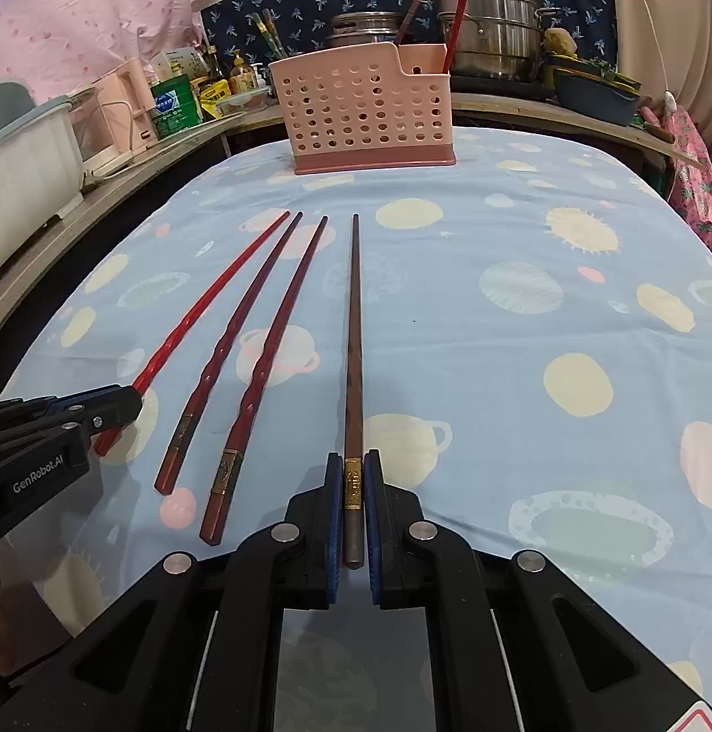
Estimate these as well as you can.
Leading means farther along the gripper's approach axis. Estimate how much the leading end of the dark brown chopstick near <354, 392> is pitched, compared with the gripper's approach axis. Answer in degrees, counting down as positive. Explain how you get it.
Ends: upper <355, 214>; lower <353, 569>
Axis, lower to upper (right, down, forward): (0.00, -0.74, 0.68)
Fingers: (0.00, -0.22, 0.98)
Result: -35
